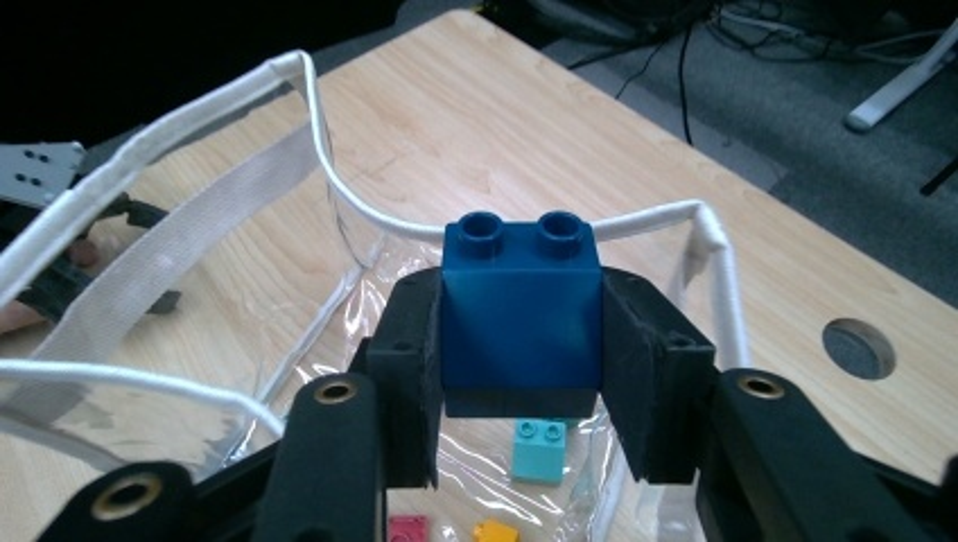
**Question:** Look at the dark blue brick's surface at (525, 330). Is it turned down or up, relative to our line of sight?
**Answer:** Down

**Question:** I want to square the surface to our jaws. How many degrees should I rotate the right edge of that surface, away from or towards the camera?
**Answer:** Turn it away from the camera by 2 degrees

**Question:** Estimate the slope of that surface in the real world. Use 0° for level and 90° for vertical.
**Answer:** 39 degrees

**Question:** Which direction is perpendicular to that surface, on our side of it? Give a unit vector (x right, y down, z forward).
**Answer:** (-0.03, 0.11, -0.99)

